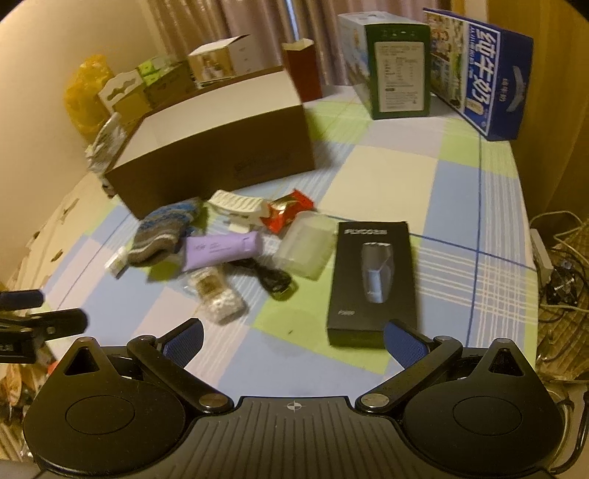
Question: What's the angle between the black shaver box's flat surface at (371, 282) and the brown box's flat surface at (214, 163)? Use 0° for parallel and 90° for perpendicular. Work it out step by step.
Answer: Normal (right, down, forward): x=-0.20, y=-0.64, z=-0.74
Other normal: x=0.13, y=0.76, z=-0.64
Result: 88°.

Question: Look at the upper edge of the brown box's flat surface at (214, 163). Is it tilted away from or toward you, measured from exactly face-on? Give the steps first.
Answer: Normal (right, down, forward): x=0.13, y=0.76, z=-0.64
Result: Toward me.

